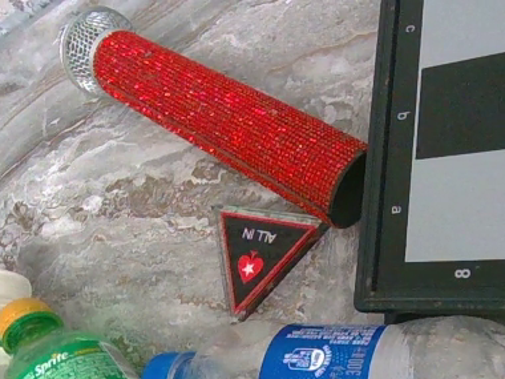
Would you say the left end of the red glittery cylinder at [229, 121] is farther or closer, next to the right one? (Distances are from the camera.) farther
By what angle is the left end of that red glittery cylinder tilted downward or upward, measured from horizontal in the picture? 28° up
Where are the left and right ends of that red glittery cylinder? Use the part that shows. [63, 33] and [370, 197]
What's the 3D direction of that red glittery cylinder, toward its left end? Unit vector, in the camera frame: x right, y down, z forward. [-0.67, -0.39, 0.63]
